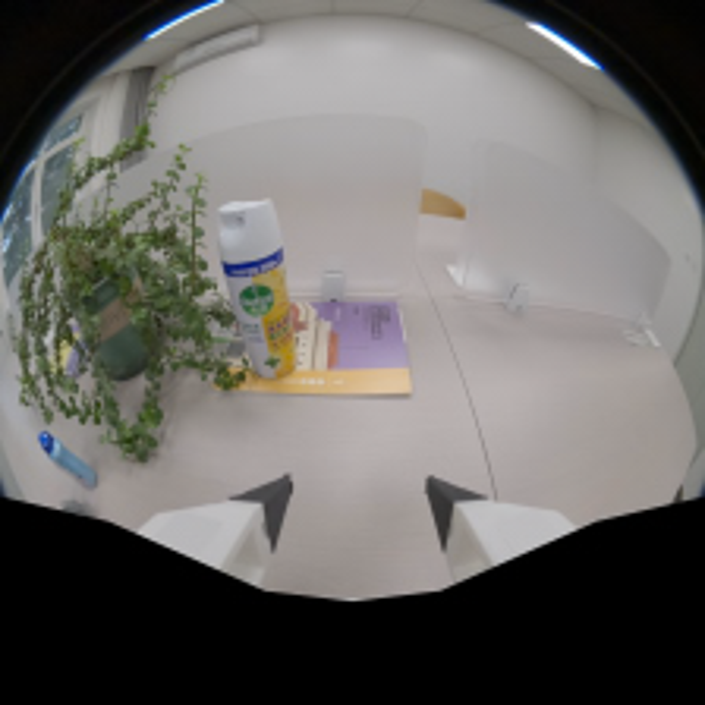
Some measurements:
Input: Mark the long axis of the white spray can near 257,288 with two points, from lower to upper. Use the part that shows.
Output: 278,377 and 243,200
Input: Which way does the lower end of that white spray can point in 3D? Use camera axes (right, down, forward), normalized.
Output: x=-0.01, y=0.75, z=0.66
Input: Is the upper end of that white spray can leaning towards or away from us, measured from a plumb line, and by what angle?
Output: away from us by 4 deg
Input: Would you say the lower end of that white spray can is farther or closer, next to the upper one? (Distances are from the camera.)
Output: farther
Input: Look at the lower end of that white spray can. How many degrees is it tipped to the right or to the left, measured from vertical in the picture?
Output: to the right by 11 deg
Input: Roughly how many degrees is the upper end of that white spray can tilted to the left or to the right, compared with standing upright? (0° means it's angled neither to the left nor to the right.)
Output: to the right by 1 deg
